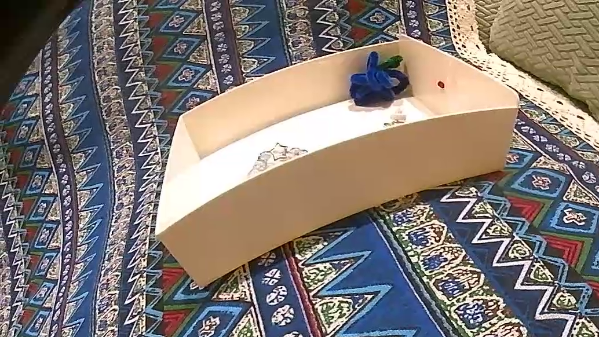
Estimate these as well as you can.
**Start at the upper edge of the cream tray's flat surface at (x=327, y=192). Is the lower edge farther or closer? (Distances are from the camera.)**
Farther.

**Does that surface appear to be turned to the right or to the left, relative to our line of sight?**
To the right.

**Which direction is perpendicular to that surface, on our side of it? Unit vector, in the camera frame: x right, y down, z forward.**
(0.22, 0.47, -0.85)

